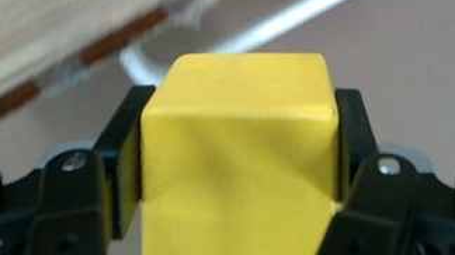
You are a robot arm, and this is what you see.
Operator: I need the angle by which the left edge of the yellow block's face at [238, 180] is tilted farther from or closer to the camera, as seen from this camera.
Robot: farther from the camera by 5°
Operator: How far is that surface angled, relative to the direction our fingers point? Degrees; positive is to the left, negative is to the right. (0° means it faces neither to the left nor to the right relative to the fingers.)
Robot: 1
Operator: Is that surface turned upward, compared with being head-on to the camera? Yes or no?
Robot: no
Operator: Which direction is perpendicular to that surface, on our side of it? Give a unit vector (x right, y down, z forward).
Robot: x=-0.10, y=0.37, z=-0.92
